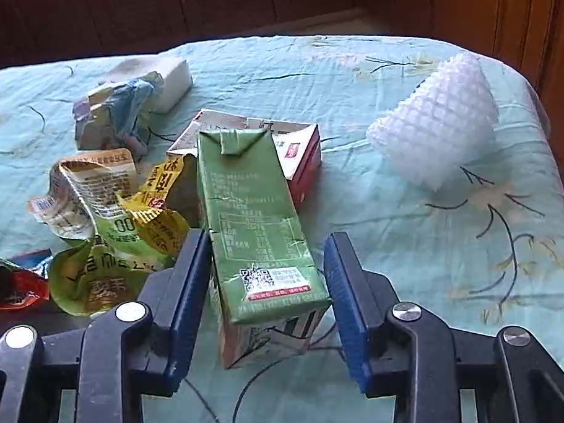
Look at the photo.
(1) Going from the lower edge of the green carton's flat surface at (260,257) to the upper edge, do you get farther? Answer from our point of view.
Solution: yes
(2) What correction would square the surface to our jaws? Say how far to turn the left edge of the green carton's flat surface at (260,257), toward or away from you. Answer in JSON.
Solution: {"turn": "away", "degrees": 7}
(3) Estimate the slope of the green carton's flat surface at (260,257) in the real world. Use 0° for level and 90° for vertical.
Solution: 18°
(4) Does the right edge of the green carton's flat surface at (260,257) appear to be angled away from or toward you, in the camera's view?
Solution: away
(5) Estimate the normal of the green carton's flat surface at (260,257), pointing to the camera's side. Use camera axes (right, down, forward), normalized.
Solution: [0.15, -0.72, -0.68]
